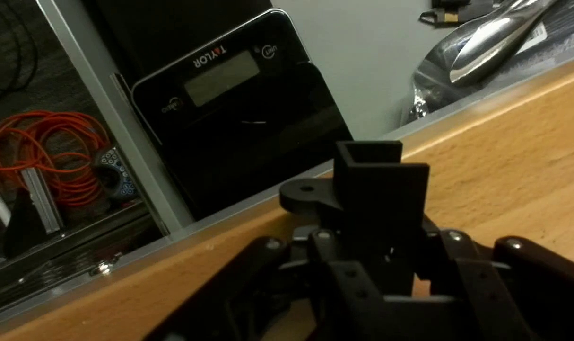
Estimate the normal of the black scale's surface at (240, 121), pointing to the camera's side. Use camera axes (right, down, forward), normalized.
(0.00, 0.10, -1.00)
